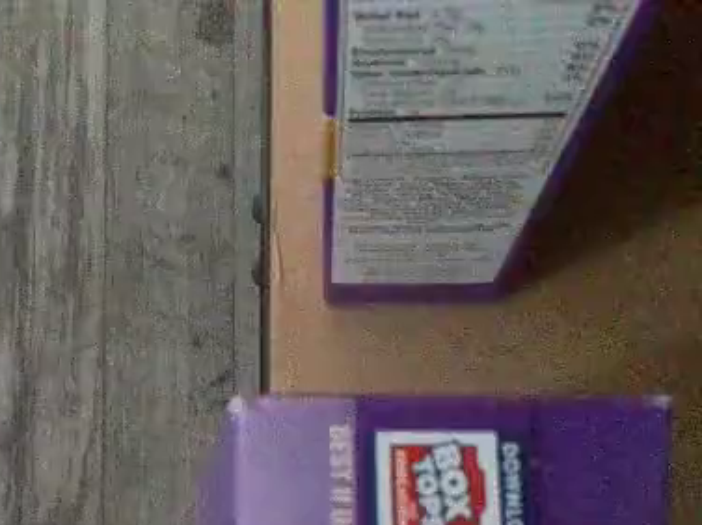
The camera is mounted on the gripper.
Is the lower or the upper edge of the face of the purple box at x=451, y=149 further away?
the lower edge

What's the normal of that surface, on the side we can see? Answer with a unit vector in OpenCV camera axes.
(0.00, 0.96, -0.28)

